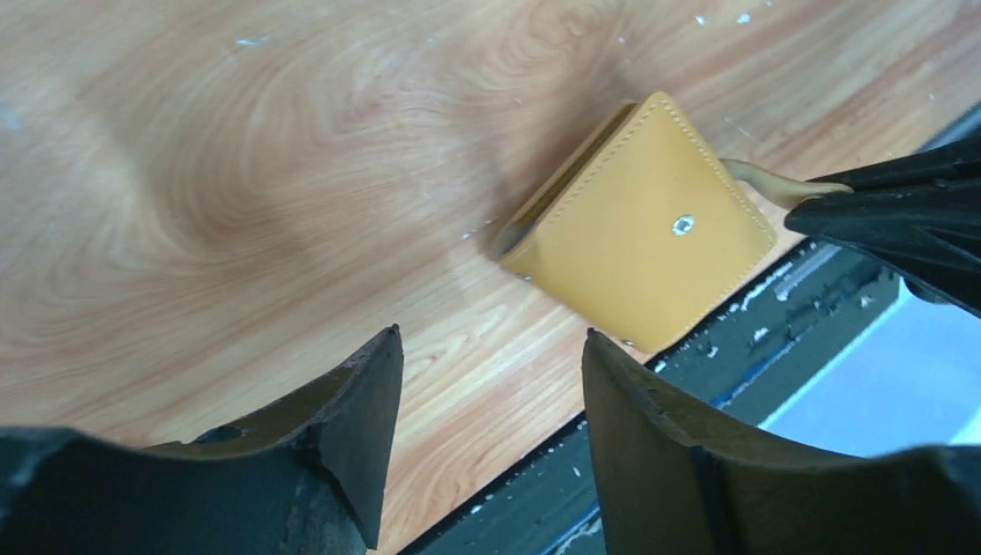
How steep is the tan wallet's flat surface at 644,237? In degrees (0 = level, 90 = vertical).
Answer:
14°.
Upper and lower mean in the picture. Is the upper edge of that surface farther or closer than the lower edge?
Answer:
Closer.
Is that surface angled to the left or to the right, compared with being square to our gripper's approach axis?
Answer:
To the right.
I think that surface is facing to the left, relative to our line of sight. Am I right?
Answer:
Nope.
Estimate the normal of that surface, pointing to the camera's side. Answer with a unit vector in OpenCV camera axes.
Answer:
(0.28, 0.50, -0.82)
